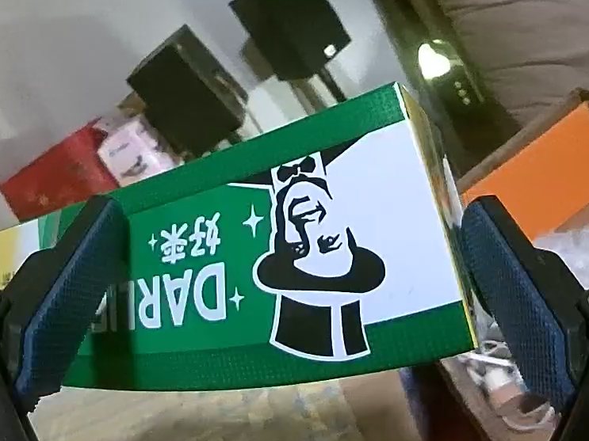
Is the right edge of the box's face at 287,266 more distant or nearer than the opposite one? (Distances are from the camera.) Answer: Nearer.
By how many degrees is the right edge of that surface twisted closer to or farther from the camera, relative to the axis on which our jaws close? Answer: Closer to the camera by 25 deg.
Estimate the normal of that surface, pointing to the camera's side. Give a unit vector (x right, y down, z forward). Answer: [-0.42, -0.06, -0.90]
